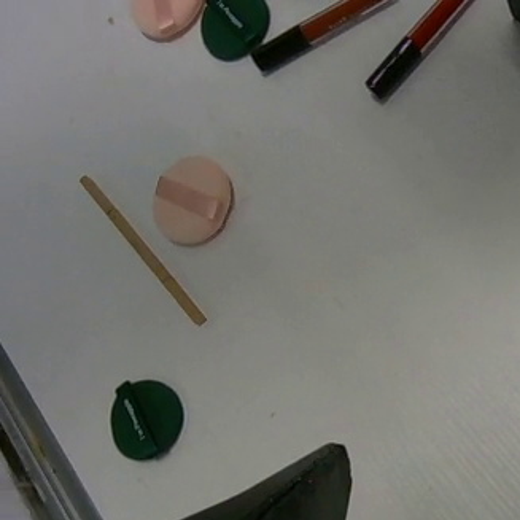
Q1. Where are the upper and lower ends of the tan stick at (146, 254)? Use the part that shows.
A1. (82, 176) and (203, 323)

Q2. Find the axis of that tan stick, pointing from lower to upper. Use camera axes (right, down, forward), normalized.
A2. x=-0.51, y=-0.60, z=0.62

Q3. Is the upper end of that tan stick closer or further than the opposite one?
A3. Further

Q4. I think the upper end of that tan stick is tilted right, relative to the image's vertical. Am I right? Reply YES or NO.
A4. NO

